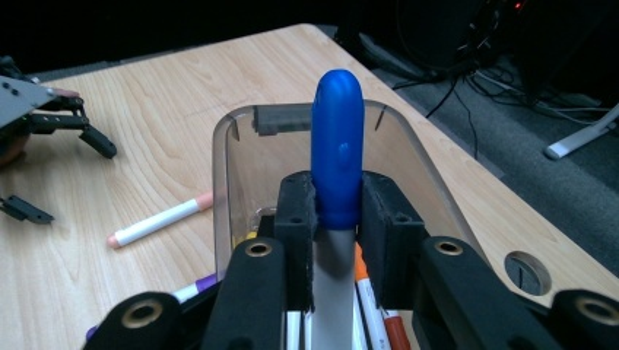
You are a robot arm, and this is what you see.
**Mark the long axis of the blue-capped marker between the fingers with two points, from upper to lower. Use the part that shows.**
(338, 70) and (336, 228)

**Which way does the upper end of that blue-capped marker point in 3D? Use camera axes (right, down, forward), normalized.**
[0.00, -0.99, -0.14]

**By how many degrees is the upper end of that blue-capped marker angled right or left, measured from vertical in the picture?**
1° right

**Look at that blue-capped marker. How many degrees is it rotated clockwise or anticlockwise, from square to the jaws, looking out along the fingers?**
0°

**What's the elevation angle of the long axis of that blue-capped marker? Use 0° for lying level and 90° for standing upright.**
45°

